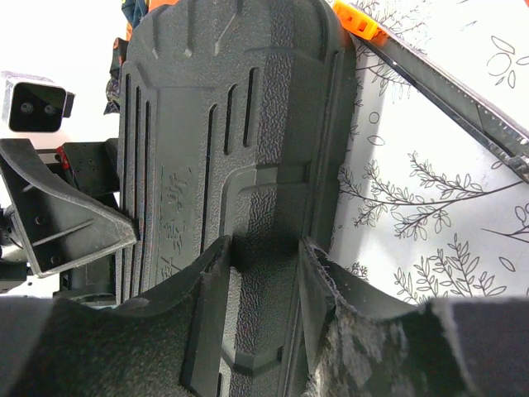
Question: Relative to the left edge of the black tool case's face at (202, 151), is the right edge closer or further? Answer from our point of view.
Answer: closer

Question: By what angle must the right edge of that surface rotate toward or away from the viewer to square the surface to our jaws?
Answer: turn it 46° away from the viewer

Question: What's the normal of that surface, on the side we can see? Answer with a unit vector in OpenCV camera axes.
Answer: x=-0.73, y=0.06, z=-0.68

